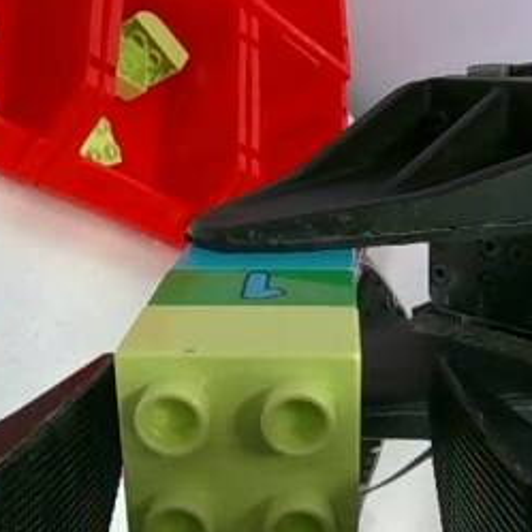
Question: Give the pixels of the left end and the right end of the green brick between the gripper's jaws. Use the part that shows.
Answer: column 152, row 287 and column 355, row 290

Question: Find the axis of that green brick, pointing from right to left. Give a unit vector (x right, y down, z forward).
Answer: [-1.00, -0.01, 0.04]

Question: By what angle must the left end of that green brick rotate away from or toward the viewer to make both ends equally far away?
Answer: Turn it toward the viewer by 3 degrees.

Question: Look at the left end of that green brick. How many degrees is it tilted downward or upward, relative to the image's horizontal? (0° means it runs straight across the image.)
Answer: Upward by 1 degree.

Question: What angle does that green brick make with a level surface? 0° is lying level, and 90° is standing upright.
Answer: 52 degrees.

